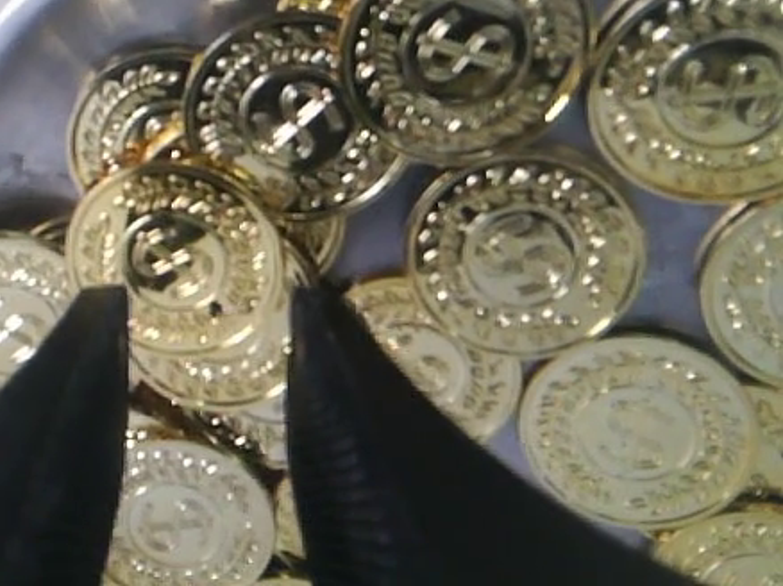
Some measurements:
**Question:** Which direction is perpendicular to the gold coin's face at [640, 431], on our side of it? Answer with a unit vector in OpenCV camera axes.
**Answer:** (-0.03, 0.44, -0.90)

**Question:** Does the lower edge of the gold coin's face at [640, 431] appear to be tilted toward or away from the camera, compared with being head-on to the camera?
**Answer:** Away.

